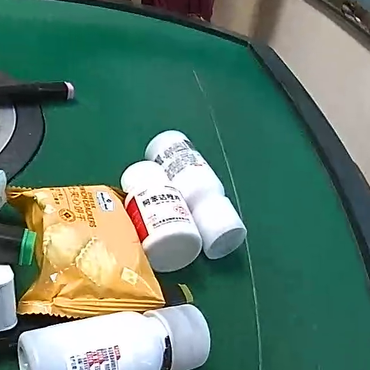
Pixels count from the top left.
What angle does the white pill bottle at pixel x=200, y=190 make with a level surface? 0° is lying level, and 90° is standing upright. 8°
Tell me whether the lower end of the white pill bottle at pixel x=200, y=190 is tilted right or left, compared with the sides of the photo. Right
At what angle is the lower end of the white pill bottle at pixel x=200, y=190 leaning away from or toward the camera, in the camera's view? 26° toward
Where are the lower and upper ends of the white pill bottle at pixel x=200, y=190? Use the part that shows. x=233, y=251 and x=162, y=131
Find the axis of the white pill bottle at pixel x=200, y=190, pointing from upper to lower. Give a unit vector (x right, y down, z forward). [0.46, 0.76, -0.46]
